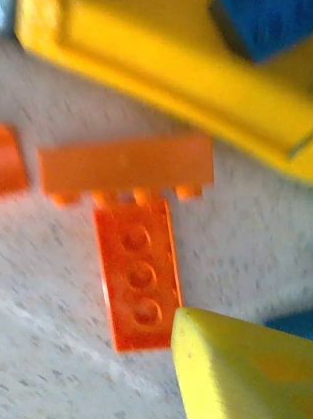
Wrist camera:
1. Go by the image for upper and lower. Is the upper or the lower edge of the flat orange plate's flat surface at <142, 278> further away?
the lower edge
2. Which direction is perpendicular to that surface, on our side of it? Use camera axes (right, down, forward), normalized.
x=0.13, y=0.14, z=-0.98
